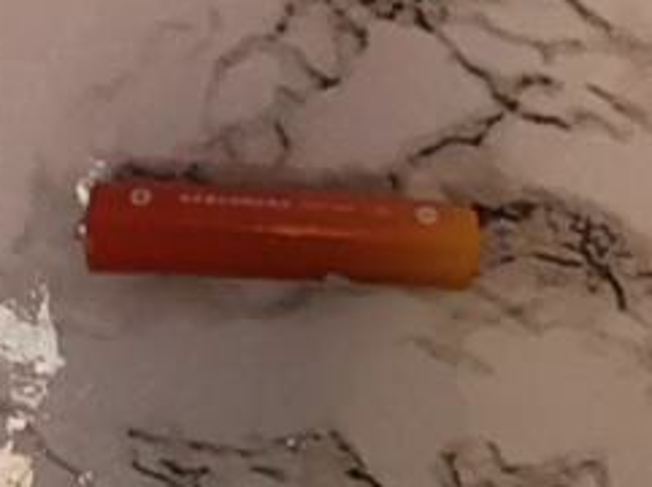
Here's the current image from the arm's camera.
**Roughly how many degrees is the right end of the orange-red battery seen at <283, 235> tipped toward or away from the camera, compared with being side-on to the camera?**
Away from the camera by 3 deg

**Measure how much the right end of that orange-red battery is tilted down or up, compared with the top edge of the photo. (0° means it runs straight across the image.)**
Down by 2 deg

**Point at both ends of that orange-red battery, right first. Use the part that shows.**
<481, 245> and <84, 230>

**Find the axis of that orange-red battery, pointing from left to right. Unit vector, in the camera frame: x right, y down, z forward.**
[0.99, 0.05, 0.10]

